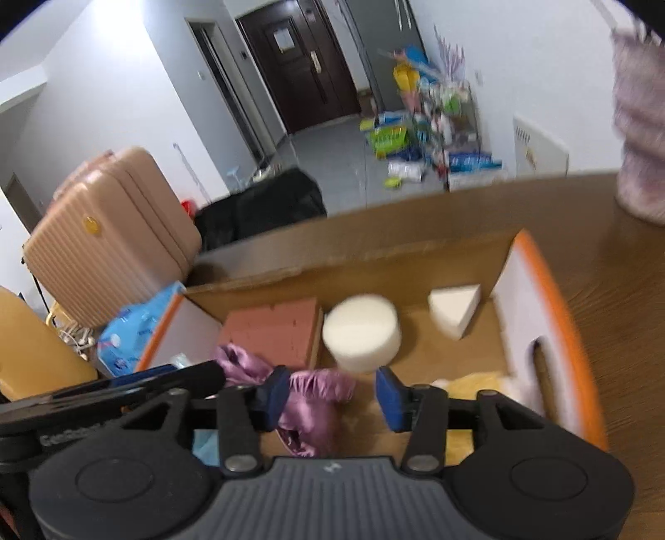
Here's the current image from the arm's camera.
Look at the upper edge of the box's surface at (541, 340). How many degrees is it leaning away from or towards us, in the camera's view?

away by 2°

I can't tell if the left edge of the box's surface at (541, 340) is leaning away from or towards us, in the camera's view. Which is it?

away

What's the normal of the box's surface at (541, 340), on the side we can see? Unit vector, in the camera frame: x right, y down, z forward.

[-0.99, -0.03, 0.13]

